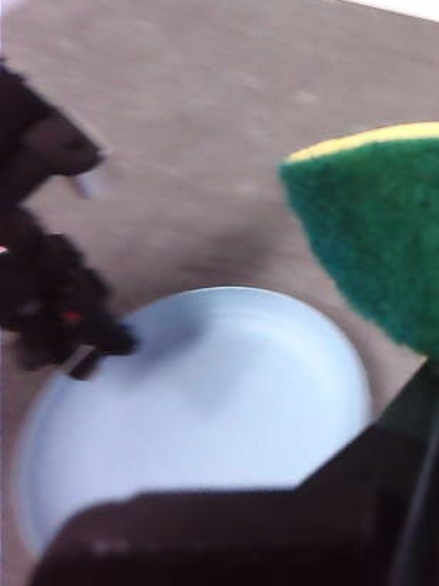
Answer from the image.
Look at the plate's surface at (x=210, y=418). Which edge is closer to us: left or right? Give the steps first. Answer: Normal (right, down, forward): (-0.21, -0.59, -0.78)
Result: the right edge
